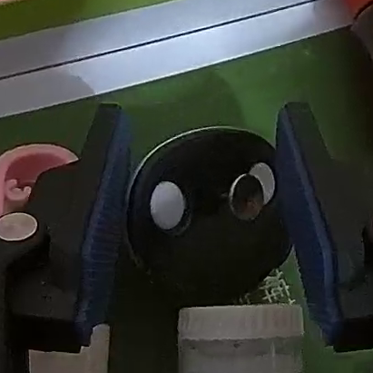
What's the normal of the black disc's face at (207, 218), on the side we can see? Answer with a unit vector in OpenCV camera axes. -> x=0.20, y=0.04, z=-0.98
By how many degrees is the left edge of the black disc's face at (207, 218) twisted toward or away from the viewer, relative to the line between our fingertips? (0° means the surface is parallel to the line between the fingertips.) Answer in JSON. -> {"direction": "toward", "degrees": 12}
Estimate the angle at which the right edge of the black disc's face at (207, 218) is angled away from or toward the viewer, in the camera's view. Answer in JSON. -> {"direction": "away", "degrees": 14}
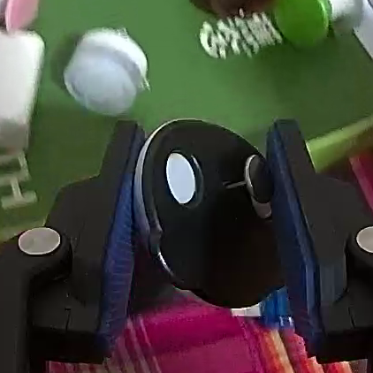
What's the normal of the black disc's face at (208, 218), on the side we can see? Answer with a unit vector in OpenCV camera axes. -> x=0.55, y=-0.10, z=-0.83
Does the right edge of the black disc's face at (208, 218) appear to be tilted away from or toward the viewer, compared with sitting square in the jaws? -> Away
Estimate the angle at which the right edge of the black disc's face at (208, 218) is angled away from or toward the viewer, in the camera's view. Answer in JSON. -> {"direction": "away", "degrees": 35}
